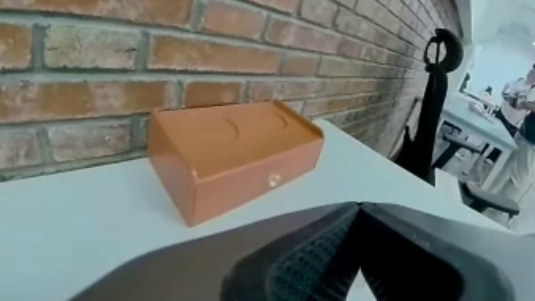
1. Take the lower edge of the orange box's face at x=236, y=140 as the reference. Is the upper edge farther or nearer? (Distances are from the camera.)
farther
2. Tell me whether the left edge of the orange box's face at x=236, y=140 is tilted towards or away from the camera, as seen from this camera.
towards
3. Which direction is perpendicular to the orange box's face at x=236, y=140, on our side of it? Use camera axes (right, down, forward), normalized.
x=0.25, y=-0.79, z=-0.56
